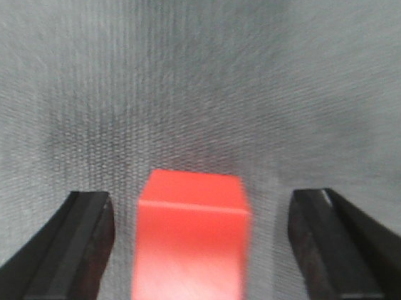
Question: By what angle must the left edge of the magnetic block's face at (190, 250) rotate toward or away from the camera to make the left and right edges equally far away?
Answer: Turn it 6° toward the camera.

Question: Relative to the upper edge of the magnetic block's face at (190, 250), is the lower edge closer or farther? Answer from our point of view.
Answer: Farther.

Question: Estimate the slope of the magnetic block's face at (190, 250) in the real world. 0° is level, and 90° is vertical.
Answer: 7°.

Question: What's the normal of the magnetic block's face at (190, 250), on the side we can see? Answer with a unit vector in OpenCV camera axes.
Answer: x=-0.06, y=0.15, z=-0.99

